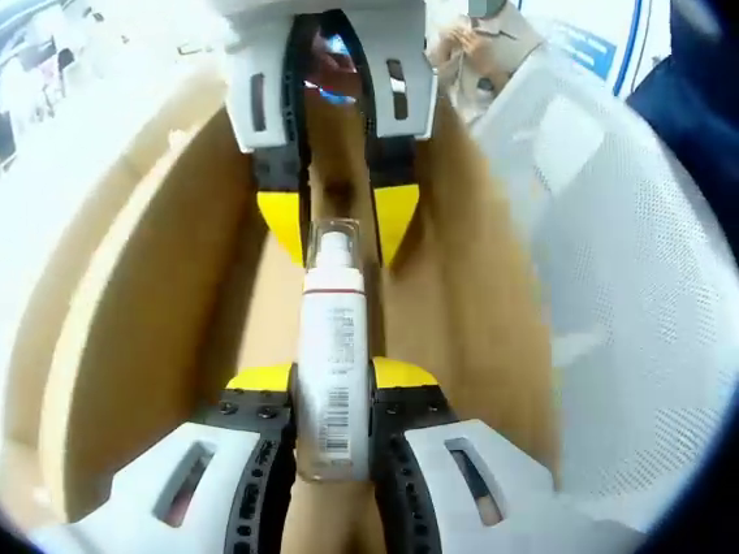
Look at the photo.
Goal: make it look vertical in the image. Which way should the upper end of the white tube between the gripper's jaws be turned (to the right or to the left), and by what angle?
turn it left by 2 degrees
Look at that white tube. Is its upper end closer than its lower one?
nope
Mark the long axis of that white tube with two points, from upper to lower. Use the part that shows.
(338, 217) and (330, 482)
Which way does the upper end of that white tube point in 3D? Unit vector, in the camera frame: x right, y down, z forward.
x=-0.05, y=-0.86, z=0.50
